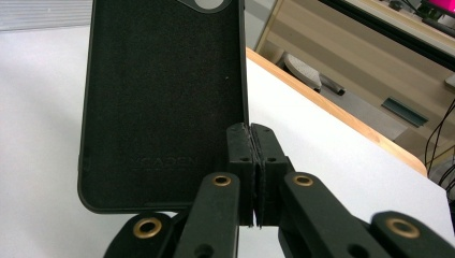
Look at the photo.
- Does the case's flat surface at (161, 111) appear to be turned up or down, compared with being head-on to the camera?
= Up.
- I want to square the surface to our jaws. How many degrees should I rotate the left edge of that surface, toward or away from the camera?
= Turn it away from the camera by 5 deg.
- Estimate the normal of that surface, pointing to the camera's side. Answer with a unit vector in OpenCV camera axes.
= [0.10, -0.20, -0.98]
